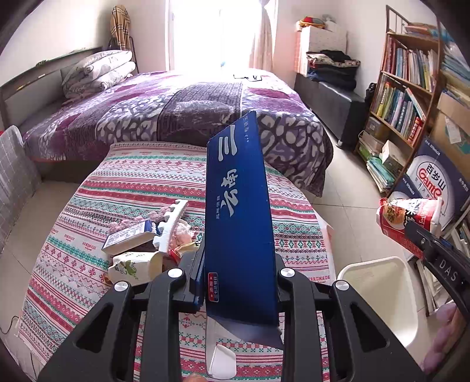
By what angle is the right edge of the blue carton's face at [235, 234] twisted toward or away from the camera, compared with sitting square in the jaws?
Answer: 35 degrees toward the camera
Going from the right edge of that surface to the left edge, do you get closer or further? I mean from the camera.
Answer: further
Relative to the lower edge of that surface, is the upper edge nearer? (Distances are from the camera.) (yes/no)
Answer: no
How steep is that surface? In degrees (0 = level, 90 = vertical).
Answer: 42 degrees
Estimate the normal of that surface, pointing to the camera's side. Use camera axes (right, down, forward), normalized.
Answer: x=-0.54, y=-0.31, z=-0.78
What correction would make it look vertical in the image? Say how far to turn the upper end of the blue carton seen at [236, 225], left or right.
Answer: turn it 3 degrees right
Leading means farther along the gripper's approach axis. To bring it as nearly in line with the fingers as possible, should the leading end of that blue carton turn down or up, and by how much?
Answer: turn it 52 degrees down
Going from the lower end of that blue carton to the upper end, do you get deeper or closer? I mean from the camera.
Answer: deeper
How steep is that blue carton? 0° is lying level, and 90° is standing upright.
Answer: 20 degrees
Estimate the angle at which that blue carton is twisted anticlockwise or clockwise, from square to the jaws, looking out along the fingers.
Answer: 3 degrees anticlockwise
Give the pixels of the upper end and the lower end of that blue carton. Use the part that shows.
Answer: [230, 112] and [242, 337]
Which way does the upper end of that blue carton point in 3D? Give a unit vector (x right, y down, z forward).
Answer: x=-0.05, y=-0.91, z=0.40
